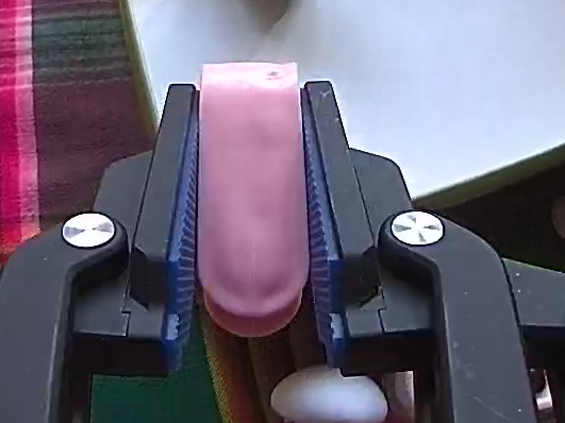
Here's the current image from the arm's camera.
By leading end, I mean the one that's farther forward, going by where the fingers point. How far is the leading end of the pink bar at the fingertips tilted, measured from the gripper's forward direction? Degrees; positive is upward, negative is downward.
40
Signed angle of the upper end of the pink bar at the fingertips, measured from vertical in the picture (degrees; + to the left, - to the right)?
0
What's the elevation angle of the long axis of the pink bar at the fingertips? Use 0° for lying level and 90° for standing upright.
7 degrees
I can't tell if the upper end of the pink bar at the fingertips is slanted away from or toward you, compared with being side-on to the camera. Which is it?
Away
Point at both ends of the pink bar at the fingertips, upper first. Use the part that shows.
250,63 and 248,336
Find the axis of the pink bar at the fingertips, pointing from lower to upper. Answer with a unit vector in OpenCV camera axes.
x=-0.01, y=-0.98, z=0.18
